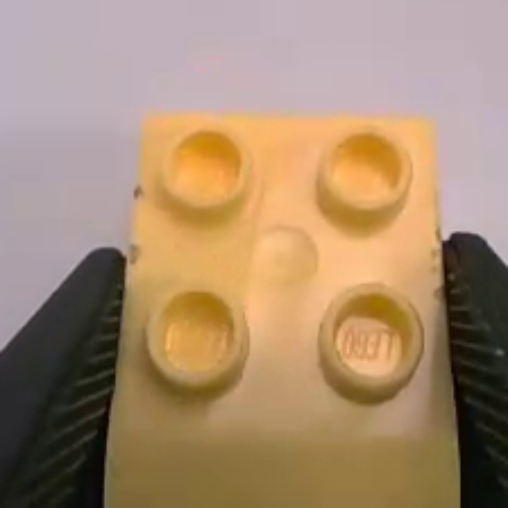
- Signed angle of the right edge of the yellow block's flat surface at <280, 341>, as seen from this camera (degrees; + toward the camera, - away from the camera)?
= 1
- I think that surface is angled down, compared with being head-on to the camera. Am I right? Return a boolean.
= False
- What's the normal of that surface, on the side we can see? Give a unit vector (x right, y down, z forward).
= (-0.05, -0.28, -0.96)
